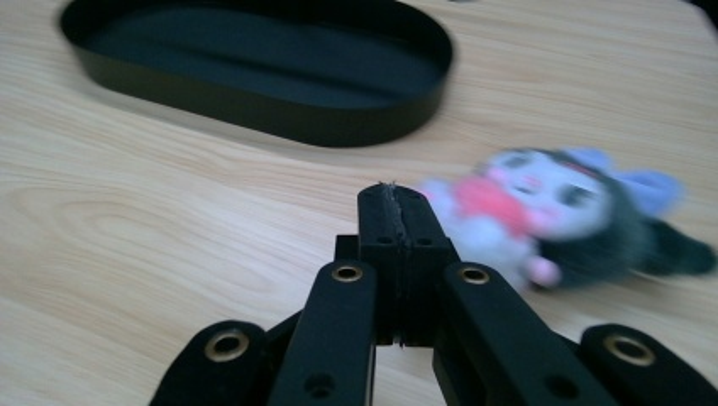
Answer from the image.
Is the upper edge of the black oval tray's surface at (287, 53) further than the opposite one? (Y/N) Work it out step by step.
Normal (right, down, forward): x=0.03, y=-0.63, z=-0.78
Result: Y
